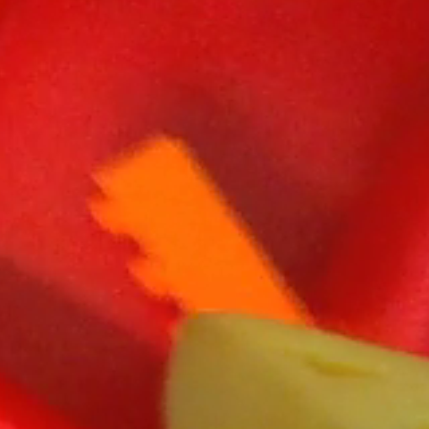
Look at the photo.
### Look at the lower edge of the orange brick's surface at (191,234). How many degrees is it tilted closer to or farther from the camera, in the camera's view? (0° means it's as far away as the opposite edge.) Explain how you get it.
Normal (right, down, forward): [0.04, -0.09, -1.00]
Result: Closer by 4 degrees

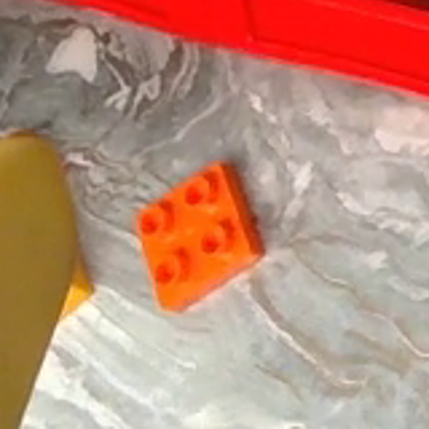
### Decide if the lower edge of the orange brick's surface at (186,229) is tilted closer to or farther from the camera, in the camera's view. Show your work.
Normal (right, down, forward): [-0.52, -0.13, -0.85]
Result: Closer

